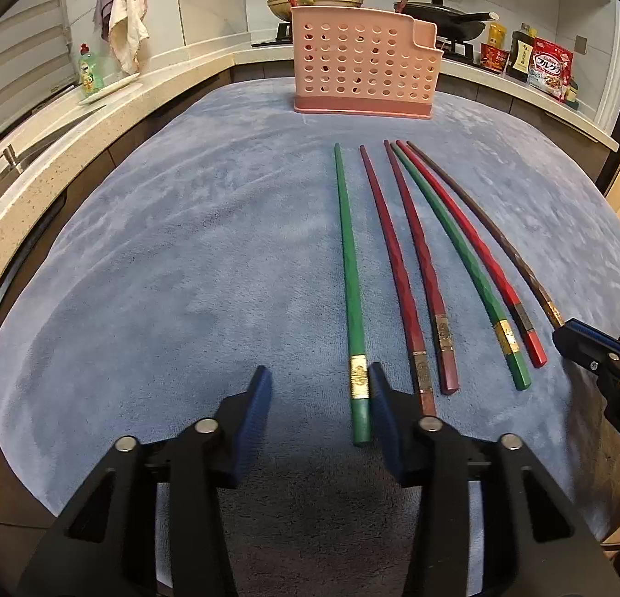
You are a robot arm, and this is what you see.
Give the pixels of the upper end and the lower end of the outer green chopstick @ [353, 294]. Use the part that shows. [336, 143] and [362, 444]
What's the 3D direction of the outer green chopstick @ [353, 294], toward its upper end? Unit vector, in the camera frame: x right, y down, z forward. x=0.01, y=-0.84, z=0.55
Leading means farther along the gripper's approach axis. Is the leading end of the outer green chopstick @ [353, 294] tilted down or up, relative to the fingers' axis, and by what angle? up by 42°
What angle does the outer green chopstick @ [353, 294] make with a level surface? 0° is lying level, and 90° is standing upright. 0°
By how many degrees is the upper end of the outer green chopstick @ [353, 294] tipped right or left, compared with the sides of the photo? left by 5°
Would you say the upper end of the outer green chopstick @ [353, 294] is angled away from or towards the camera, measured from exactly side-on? away from the camera
